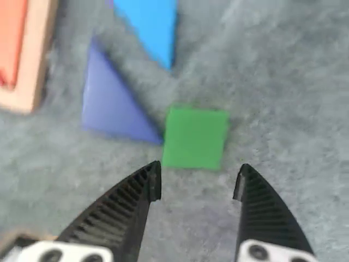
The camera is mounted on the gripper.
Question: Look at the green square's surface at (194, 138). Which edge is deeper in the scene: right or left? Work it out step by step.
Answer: Normal (right, down, forward): x=0.08, y=0.28, z=-0.96
Result: the right edge

